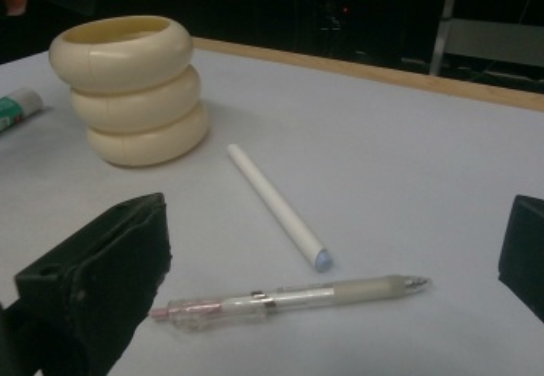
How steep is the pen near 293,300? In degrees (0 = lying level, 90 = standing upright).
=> 2°
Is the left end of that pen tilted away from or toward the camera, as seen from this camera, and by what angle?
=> 0°
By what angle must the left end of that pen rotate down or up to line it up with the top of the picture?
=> Turn it up by 8°
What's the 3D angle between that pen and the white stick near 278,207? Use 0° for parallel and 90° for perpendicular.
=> 66°
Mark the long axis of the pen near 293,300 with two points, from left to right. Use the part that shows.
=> 149,320 and 430,280
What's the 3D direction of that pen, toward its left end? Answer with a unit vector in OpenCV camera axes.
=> [-0.99, 0.13, 0.03]
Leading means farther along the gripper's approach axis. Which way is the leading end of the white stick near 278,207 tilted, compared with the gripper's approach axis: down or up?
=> Up
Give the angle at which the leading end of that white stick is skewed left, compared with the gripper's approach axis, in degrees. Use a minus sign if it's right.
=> 32
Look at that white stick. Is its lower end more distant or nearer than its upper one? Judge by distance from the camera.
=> Nearer
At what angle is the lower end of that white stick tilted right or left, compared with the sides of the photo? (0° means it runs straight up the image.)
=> Right by 39°
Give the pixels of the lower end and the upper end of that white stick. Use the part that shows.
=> 329,268 and 228,146
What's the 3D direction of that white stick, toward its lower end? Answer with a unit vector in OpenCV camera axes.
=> [0.45, 0.53, -0.71]
